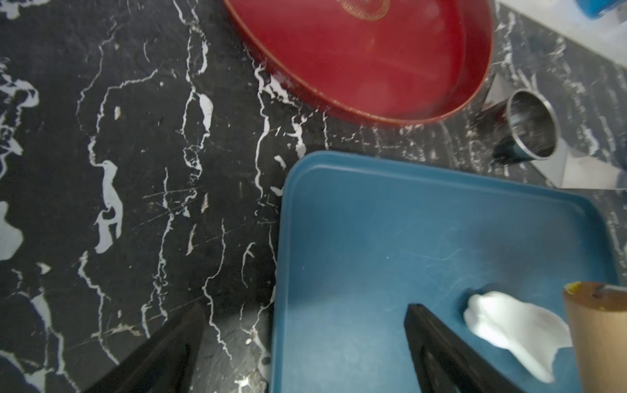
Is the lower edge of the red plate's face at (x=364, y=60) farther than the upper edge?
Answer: nope
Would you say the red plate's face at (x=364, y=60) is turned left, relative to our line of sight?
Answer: nope
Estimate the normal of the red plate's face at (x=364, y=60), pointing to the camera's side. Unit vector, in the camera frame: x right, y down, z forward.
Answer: (0.31, -0.18, -0.93)
